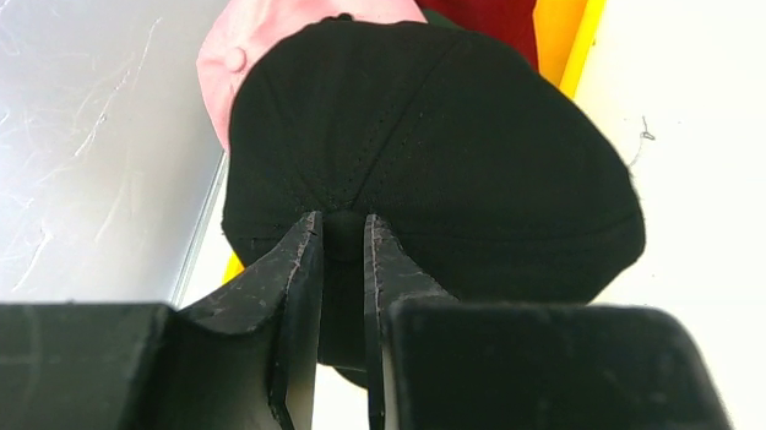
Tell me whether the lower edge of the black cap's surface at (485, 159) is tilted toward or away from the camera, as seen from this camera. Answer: toward
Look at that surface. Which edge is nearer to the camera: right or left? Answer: left
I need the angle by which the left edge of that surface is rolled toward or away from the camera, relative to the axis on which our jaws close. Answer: 7° toward
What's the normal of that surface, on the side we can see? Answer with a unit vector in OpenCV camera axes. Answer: [0.15, -0.29, -0.95]
